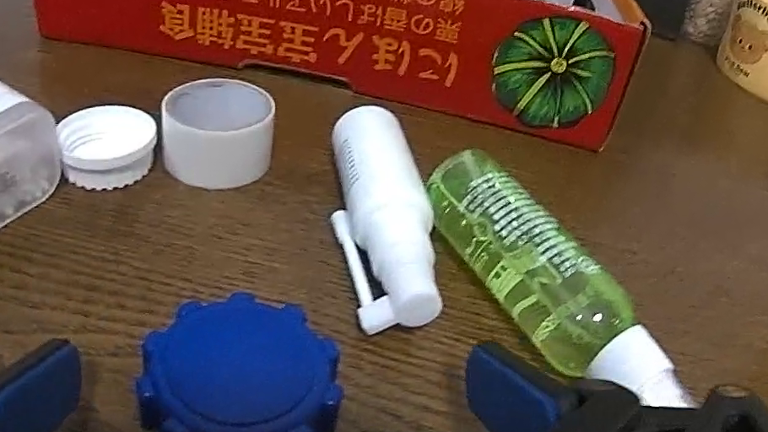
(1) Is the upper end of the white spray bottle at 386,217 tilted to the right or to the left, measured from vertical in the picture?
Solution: To the left.
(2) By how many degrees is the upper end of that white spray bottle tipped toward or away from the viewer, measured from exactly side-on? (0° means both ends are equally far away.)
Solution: 41 degrees away from the viewer.
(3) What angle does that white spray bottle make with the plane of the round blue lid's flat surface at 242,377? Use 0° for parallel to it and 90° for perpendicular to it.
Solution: 6 degrees.
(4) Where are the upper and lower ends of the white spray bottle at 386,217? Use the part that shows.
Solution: 367,105 and 403,329
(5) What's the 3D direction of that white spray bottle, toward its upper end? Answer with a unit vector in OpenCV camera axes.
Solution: [-0.12, -0.76, 0.63]
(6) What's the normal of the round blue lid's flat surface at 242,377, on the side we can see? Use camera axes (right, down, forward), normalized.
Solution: [0.10, -0.72, -0.68]
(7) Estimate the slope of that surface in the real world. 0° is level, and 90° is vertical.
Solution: 7 degrees.
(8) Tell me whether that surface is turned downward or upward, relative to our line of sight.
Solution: Upward.
